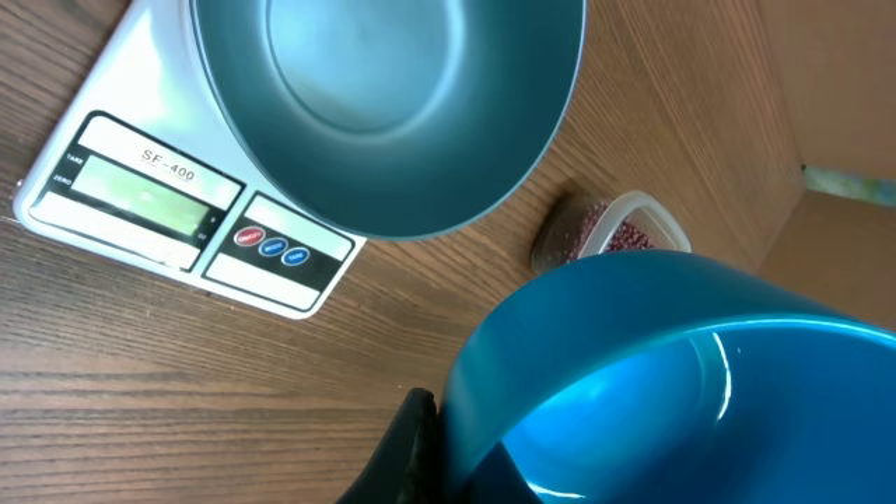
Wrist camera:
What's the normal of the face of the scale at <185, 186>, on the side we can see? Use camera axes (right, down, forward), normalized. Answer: (0.52, 0.42, -0.74)
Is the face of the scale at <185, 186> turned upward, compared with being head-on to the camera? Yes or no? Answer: no
